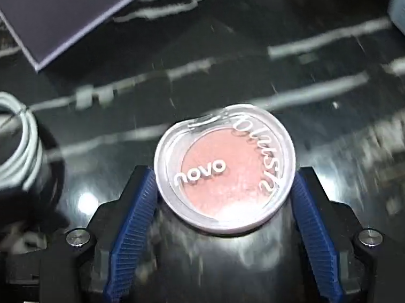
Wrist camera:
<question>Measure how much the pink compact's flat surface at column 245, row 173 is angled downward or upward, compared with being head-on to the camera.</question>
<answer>Up by 16 degrees</answer>
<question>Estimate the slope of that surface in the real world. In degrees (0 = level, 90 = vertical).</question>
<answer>3 degrees</answer>
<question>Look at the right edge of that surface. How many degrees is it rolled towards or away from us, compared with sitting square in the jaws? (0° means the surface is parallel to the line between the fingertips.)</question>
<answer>Towards by 5 degrees</answer>
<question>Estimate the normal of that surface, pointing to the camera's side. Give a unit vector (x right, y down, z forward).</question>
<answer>(-0.14, -0.34, -0.93)</answer>
